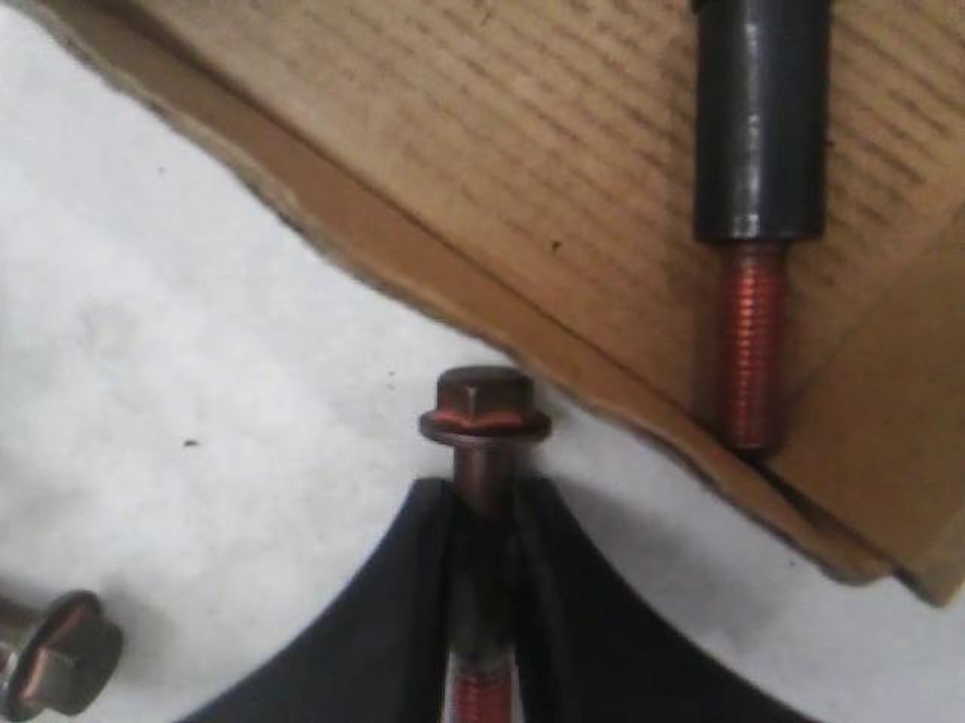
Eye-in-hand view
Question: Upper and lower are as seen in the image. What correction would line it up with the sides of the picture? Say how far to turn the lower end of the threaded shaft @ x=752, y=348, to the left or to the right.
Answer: turn it 2 degrees to the right

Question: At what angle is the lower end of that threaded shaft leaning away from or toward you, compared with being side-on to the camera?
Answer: 7 degrees away from me

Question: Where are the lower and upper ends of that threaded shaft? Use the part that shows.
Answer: x=748, y=453 and x=756, y=242

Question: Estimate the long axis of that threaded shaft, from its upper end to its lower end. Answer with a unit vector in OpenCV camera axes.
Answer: x=0.00, y=0.99, z=0.14

